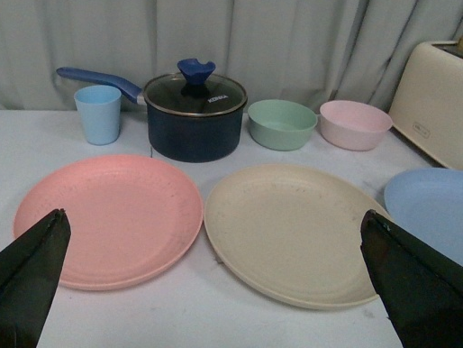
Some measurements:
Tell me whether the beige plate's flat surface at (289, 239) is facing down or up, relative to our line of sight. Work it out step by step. Normal (right, down, forward): [0.09, -0.80, -0.59]
Result: Up
